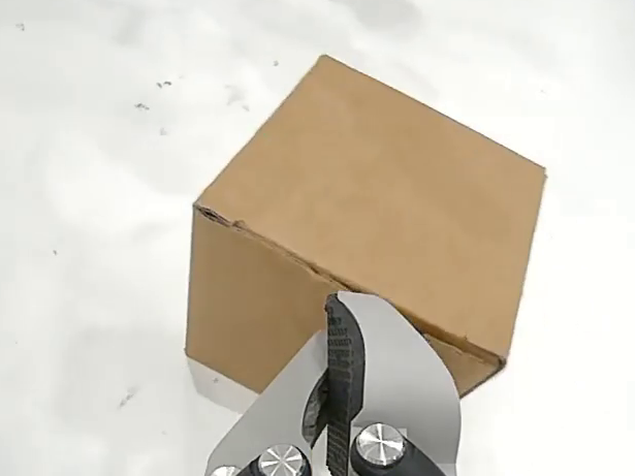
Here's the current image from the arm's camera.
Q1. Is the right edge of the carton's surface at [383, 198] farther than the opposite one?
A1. yep

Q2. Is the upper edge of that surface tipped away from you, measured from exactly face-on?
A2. yep

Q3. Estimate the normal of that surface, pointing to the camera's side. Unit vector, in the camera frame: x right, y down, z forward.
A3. (0.21, -0.58, -0.79)

